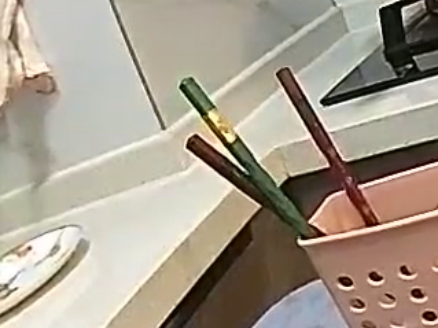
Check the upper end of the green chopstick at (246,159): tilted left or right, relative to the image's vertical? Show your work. Ends: upper (182,78); lower (312,240)
Result: Left.
